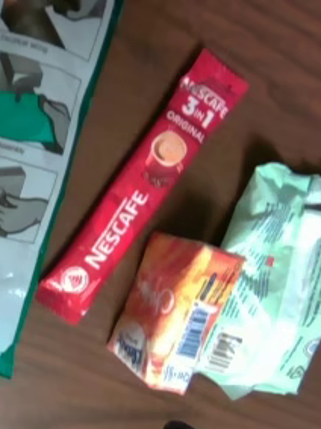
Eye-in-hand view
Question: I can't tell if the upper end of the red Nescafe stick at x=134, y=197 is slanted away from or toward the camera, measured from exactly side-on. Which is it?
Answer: Away

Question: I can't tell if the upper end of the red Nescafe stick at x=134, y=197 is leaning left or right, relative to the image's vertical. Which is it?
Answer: Right

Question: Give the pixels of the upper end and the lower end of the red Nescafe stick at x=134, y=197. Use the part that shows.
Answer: x=228, y=61 and x=55, y=312

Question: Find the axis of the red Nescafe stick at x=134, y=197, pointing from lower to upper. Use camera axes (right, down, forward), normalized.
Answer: [0.54, -0.83, 0.15]

